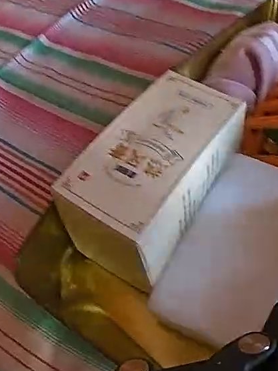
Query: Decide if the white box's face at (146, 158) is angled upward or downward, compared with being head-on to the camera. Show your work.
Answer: Normal (right, down, forward): (-0.15, -0.62, -0.77)
Result: Upward
